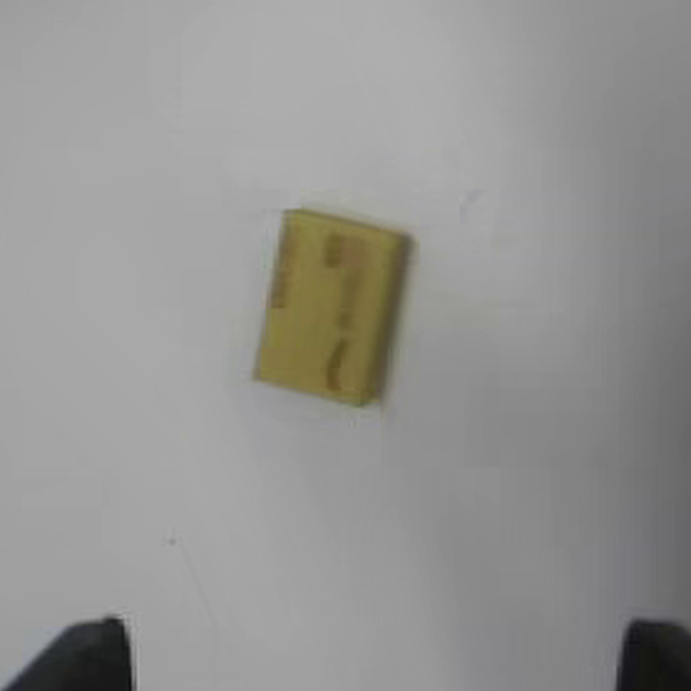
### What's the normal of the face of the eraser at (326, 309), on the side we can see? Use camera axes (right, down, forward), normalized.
[-0.23, 0.09, -0.97]

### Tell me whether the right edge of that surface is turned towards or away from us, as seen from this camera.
towards us

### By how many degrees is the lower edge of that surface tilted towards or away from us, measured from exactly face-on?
4 degrees away from us

